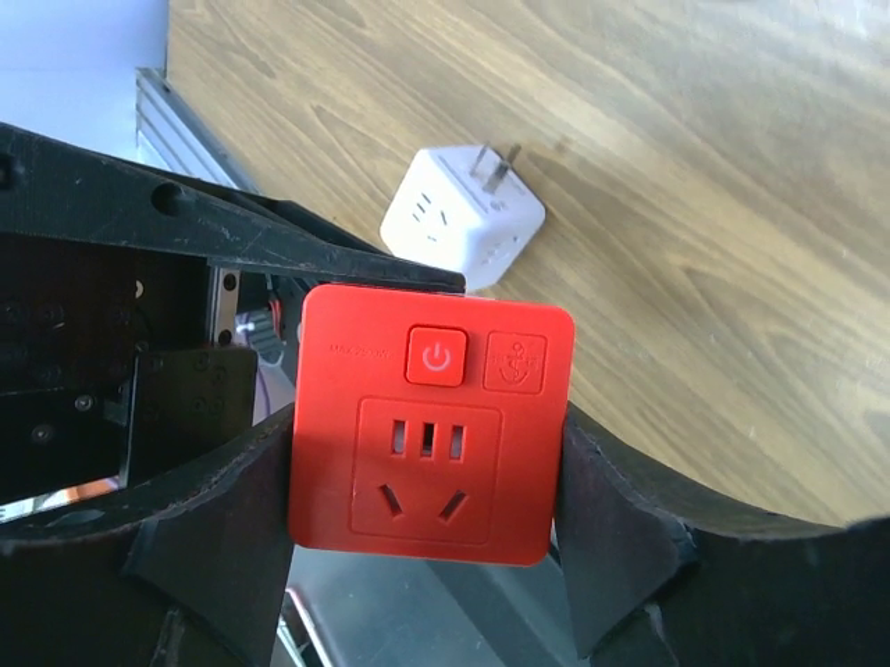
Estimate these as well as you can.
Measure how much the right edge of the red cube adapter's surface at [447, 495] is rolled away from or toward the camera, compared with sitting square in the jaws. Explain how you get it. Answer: Normal (right, down, forward): x=0.00, y=0.04, z=-1.00
Line between the fingertips: x=1.00, y=-0.01, z=-0.01
Result: away by 1°
